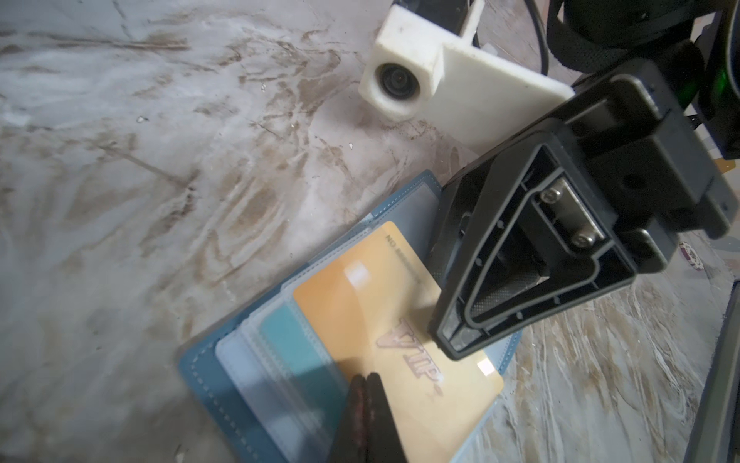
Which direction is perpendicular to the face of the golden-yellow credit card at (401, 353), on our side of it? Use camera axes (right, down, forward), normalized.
(0.30, -0.35, -0.89)
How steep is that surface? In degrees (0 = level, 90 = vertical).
10 deg
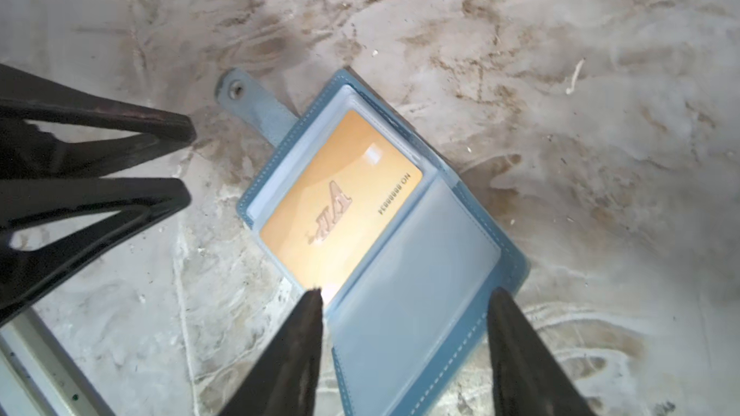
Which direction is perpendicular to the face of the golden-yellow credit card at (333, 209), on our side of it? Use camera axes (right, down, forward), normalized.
(-0.35, 0.08, -0.93)
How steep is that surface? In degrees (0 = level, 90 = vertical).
2 deg
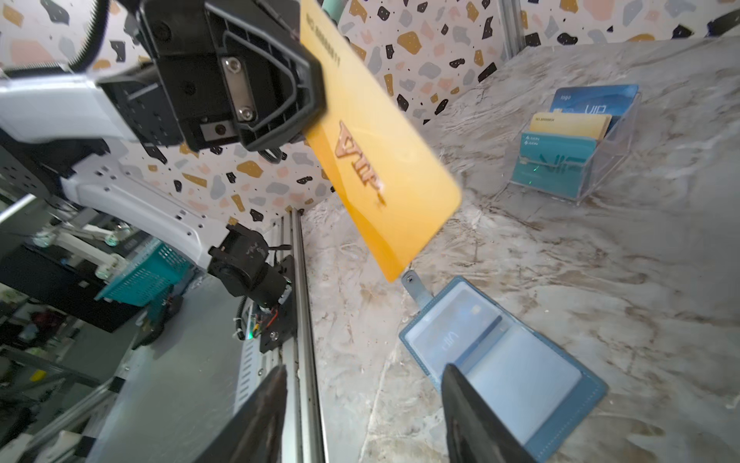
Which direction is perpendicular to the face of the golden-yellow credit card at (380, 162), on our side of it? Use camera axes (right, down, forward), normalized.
(-0.83, 0.30, -0.46)
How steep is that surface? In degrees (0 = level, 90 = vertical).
62 deg
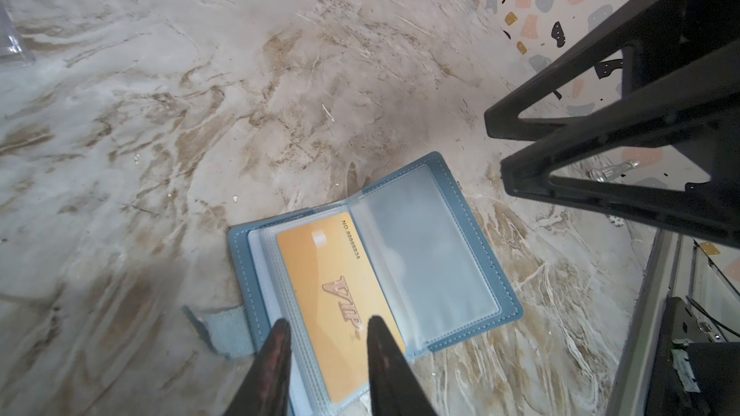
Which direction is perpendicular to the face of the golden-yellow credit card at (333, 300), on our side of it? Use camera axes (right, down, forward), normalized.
(0.53, -0.37, -0.76)
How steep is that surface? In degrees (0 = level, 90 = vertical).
0 deg
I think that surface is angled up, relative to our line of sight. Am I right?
yep
